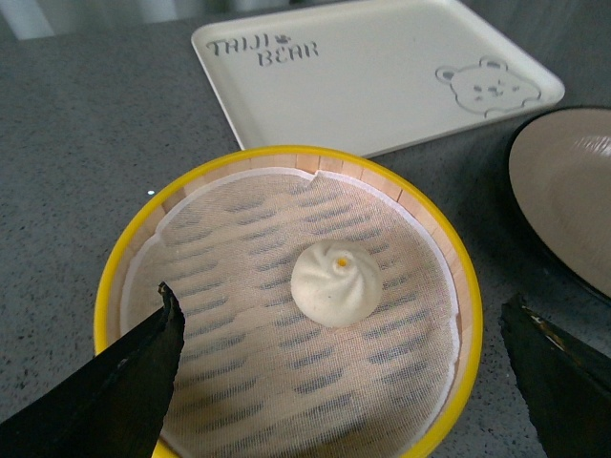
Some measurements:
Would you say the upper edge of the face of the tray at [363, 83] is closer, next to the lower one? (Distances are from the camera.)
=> no
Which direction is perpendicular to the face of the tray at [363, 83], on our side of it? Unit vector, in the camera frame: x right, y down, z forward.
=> [0.06, -0.61, -0.79]
